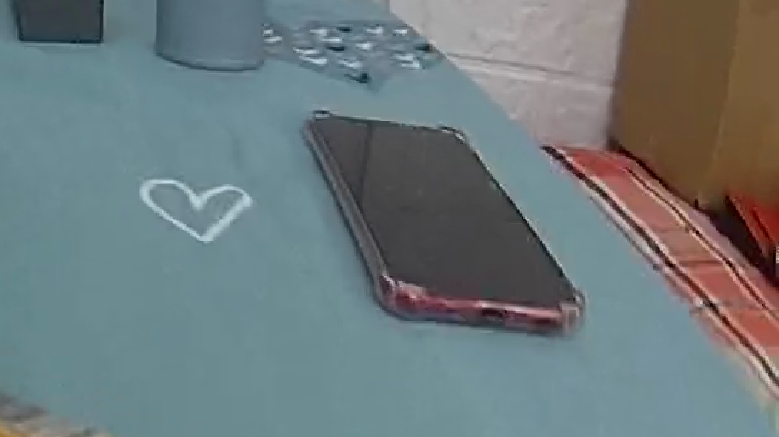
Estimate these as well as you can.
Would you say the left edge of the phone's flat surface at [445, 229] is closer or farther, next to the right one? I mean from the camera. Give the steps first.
Normal (right, down, forward): [0.18, -0.90, -0.39]
Result: Closer
